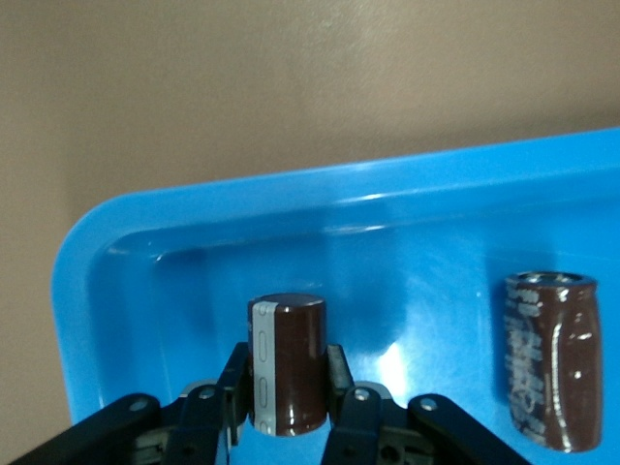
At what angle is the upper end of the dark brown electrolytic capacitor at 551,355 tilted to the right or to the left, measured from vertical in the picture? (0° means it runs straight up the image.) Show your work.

Ends: upper 547,271; lower 557,450
Result: 3 degrees left

